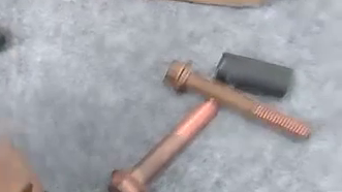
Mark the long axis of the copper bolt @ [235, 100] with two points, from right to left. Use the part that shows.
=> [310, 134] and [167, 70]
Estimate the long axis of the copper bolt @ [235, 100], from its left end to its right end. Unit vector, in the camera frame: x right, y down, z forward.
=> x=0.90, y=0.44, z=0.01
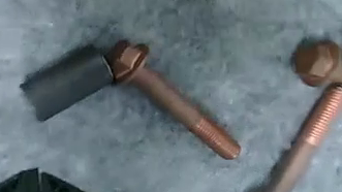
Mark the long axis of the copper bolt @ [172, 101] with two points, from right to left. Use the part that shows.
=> [237, 156] and [112, 49]
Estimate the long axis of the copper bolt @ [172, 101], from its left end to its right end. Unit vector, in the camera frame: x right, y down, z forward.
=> x=0.65, y=0.58, z=0.49
